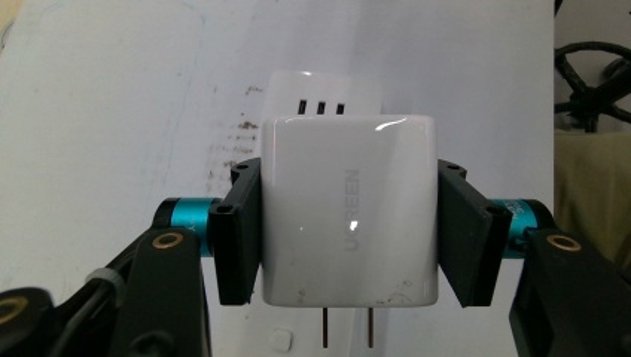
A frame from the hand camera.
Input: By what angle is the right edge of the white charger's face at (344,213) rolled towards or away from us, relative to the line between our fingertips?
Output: towards by 2°
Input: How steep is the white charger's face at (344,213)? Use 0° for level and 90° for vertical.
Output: 11°
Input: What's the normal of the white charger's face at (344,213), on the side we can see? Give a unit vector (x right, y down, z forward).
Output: (-0.04, -0.06, -1.00)
